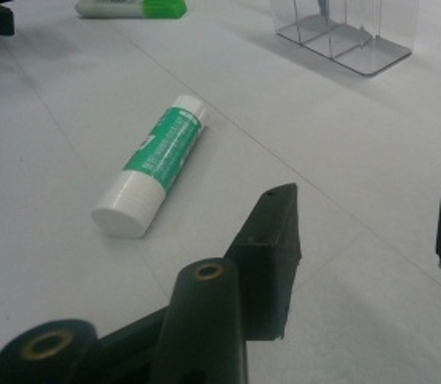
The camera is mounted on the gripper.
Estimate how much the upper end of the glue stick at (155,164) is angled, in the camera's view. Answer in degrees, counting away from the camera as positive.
37

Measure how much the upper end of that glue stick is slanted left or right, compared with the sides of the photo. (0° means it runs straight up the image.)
right by 33 deg

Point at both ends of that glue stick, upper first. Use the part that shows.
(197,98) and (109,234)

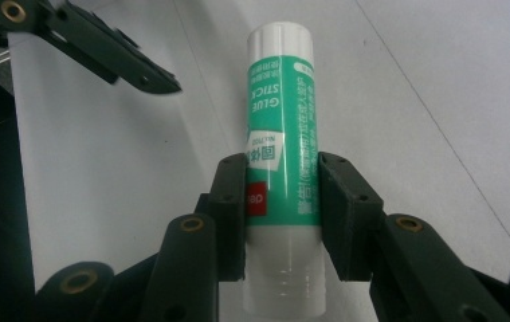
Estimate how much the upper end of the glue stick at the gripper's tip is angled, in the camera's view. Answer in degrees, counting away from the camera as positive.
13

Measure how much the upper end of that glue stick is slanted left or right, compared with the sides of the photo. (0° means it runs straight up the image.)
left by 1 deg

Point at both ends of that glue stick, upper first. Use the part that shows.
(279,22) and (282,318)

